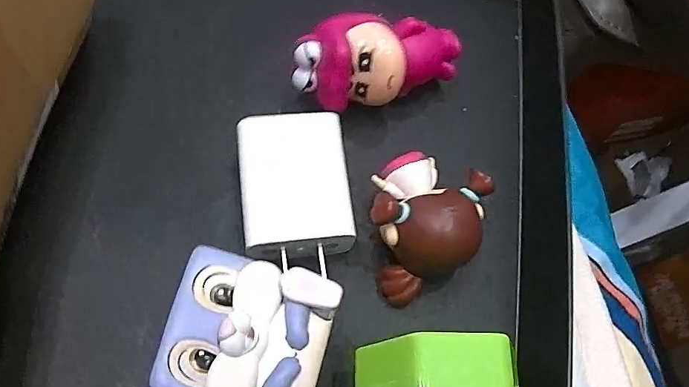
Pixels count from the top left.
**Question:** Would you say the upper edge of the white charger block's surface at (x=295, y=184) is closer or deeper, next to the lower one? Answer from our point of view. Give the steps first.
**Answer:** Normal (right, down, forward): [0.15, -0.40, -0.90]
Result: deeper

